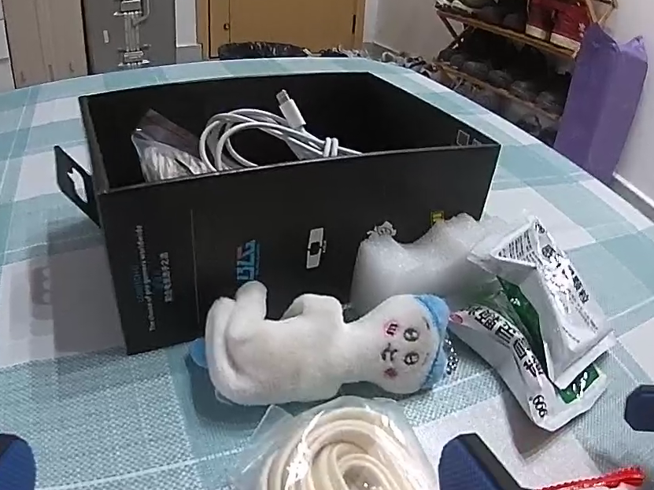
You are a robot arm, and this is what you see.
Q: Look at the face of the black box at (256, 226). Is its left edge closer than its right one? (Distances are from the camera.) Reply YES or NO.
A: YES
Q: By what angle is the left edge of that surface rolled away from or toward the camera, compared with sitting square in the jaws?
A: 20° toward the camera.
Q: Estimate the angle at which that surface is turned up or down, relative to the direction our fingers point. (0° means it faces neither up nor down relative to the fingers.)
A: 25° down.
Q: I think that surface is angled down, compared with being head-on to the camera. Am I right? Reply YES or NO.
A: YES
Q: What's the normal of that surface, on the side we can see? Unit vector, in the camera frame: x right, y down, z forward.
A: (0.47, 0.54, -0.70)
